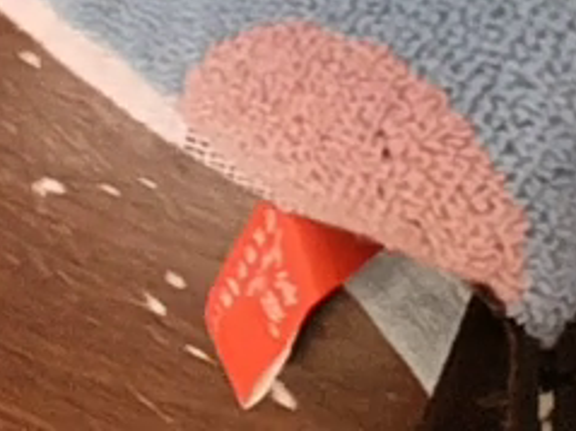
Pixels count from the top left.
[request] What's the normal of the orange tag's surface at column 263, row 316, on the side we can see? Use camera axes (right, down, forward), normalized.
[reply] [-0.73, 0.29, -0.62]
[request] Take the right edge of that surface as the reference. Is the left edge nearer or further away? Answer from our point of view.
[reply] further away
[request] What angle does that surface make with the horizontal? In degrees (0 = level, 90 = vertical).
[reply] 23°
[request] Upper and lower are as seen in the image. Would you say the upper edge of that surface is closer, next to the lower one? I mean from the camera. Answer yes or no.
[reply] yes
